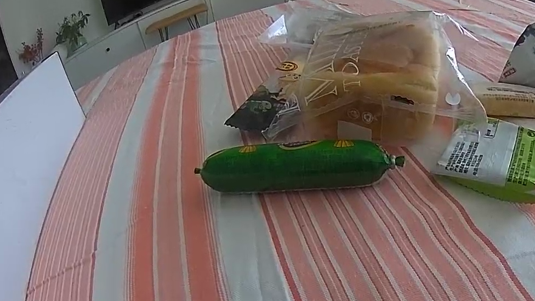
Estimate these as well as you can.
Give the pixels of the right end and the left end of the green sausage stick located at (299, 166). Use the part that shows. (404, 162) and (195, 176)
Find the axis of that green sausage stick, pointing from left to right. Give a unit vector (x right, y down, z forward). [0.94, -0.07, -0.33]
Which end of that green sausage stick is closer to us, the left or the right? the right end
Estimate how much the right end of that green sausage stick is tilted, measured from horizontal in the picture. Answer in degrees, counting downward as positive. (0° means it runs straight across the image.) -4
